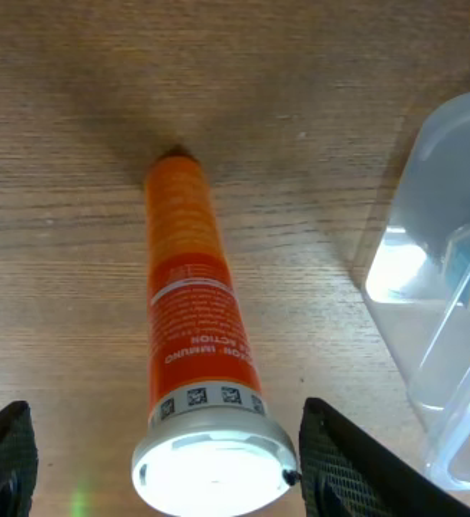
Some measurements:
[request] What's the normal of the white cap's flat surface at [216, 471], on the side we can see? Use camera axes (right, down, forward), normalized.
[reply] (0.13, 0.50, -0.86)
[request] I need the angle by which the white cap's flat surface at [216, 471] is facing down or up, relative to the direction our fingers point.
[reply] 4° down
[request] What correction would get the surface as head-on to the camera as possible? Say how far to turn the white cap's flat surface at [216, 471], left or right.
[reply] Turn it 8° left
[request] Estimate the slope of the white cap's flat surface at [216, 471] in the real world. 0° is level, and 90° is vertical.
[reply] 4°
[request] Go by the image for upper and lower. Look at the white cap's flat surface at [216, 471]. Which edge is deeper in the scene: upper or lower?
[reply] The lower edge
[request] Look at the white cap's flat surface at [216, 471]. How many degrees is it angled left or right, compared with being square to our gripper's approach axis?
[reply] 1° right
